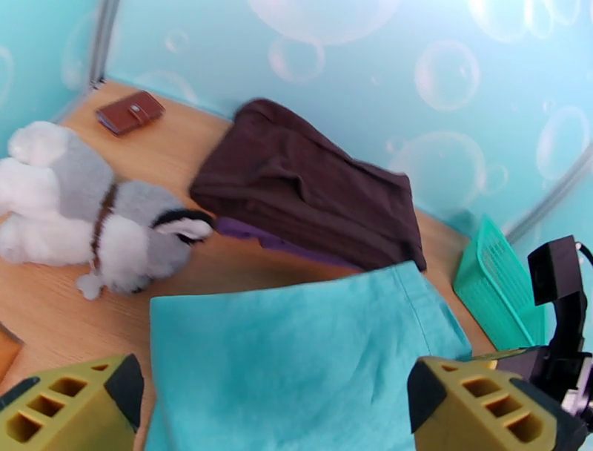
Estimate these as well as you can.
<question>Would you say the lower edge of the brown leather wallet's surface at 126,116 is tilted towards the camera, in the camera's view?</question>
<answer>yes</answer>
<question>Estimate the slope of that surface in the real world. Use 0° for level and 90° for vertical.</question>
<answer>5 degrees</answer>
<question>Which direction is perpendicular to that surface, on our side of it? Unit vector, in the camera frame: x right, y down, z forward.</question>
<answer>[0.47, -0.52, -0.72]</answer>
